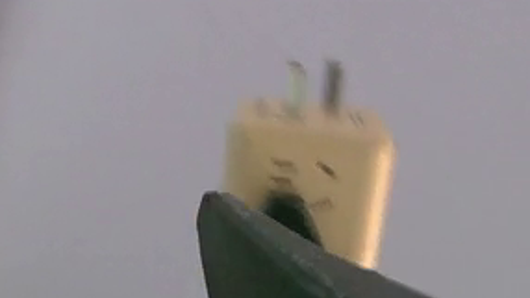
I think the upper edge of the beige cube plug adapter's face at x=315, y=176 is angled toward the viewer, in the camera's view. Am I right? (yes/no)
Yes
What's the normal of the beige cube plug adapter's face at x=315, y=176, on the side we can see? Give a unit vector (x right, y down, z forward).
[-0.03, 0.18, -0.98]
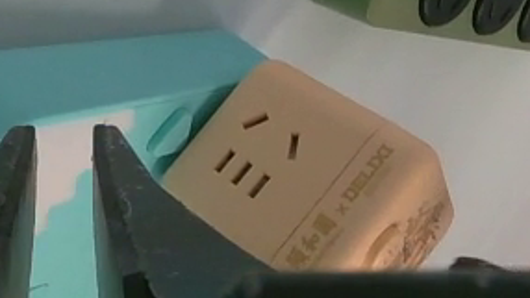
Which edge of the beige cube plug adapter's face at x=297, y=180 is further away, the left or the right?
Left
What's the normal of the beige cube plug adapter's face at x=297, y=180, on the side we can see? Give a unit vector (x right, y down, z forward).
[-0.33, -0.32, -0.89]
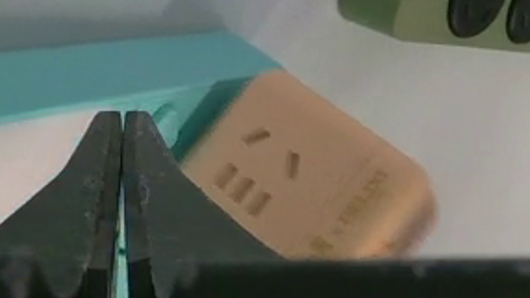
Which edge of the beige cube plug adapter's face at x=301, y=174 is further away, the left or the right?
Left
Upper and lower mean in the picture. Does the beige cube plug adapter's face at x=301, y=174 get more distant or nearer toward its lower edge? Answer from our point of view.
Nearer
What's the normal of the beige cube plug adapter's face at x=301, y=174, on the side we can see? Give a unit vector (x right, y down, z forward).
[-0.25, -0.41, -0.88]
